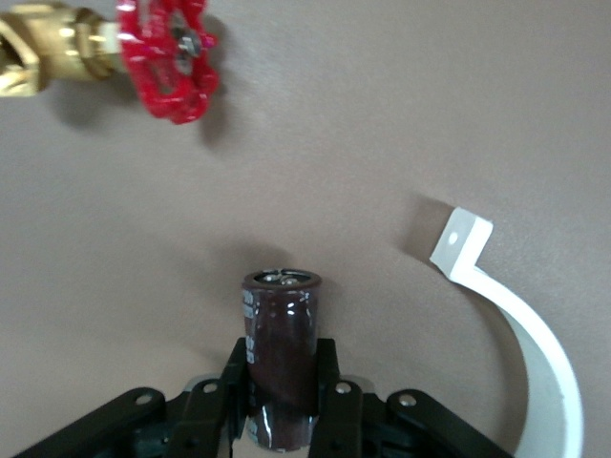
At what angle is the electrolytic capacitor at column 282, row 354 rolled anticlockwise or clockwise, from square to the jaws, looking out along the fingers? 0 deg.
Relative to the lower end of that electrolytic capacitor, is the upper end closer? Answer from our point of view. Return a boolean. True
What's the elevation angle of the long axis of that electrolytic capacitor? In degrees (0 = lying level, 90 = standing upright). 4 deg.
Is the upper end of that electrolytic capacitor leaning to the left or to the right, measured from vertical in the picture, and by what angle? 1 deg left.
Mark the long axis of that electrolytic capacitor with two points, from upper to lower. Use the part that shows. column 280, row 269 and column 284, row 451
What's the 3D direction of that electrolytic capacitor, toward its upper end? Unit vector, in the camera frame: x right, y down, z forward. [-0.01, -1.00, -0.09]
